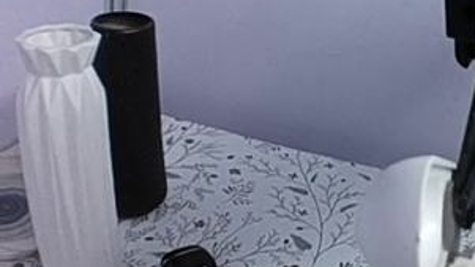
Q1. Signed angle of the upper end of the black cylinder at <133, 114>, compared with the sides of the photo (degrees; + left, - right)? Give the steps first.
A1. Ends: upper <126, 12>; lower <147, 215>
Result: 6

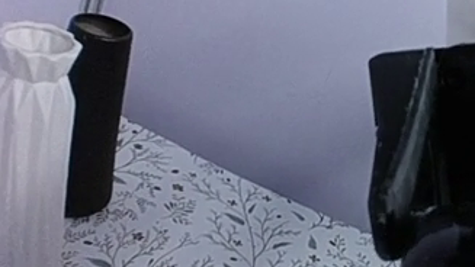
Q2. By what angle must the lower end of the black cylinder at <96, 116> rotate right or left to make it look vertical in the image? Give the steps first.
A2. Ends: lower <91, 217>; upper <110, 16>
Result: Turn it right by 6 deg.

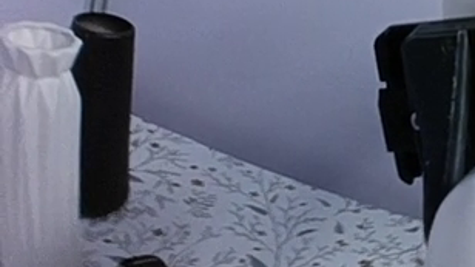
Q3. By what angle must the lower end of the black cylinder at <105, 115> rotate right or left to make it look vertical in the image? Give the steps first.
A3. Ends: lower <106, 217>; upper <111, 14>
Result: Turn it right by 1 deg.

